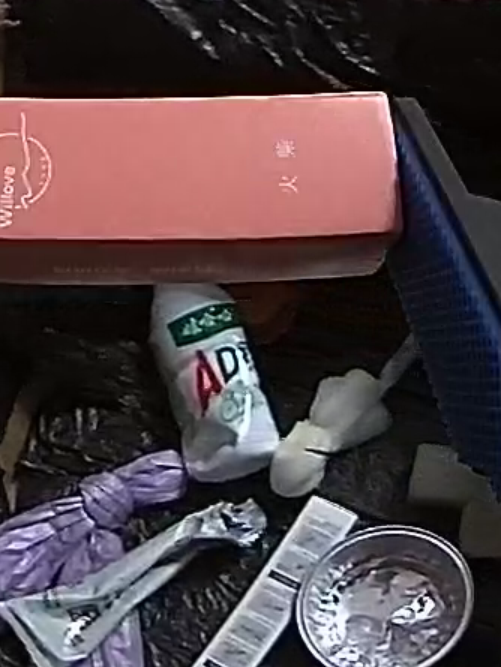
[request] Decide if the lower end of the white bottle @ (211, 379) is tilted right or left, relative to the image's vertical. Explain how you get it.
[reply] Ends: lower (243, 478); upper (178, 279)
Result: right
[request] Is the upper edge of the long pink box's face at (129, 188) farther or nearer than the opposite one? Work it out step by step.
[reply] Normal (right, down, forward): [0.10, -0.17, -0.98]
Result: farther
